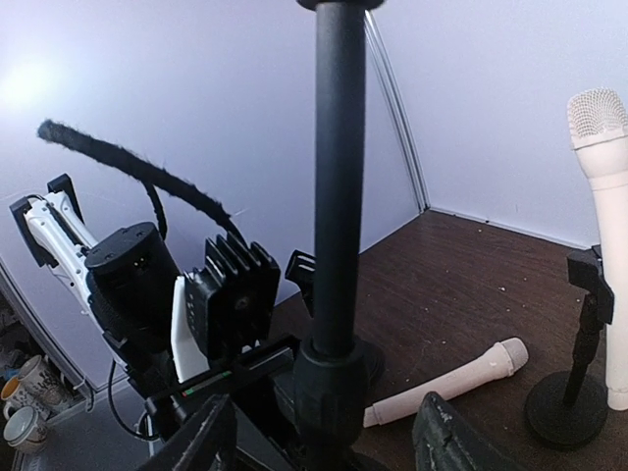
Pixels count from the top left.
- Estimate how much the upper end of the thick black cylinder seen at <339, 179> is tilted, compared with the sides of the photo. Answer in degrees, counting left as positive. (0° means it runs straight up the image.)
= -2
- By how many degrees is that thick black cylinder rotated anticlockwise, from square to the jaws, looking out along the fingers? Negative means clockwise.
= -3
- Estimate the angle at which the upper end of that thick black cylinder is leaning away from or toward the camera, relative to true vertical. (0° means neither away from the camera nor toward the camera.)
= 3° away.
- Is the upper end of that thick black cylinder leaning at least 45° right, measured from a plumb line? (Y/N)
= N
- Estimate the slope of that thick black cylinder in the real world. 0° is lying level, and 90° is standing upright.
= 69°.
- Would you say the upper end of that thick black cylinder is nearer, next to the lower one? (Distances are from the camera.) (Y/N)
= Y
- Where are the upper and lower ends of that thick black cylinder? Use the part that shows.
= <345, 3> and <330, 356>
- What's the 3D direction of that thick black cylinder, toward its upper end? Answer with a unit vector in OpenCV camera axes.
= (0.02, -0.93, -0.36)
